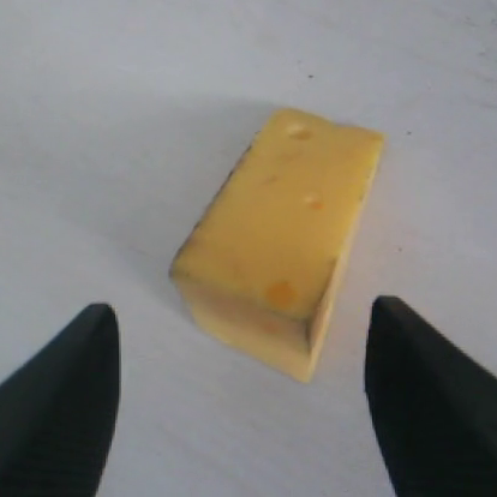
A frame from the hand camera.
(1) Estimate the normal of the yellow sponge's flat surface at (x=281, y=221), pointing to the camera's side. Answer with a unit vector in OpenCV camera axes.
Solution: (0.08, -0.57, -0.82)
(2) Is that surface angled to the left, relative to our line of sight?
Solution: No.
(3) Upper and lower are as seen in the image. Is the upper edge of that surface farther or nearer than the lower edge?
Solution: Farther.
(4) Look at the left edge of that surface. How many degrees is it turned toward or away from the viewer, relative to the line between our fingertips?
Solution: 2° toward the viewer.
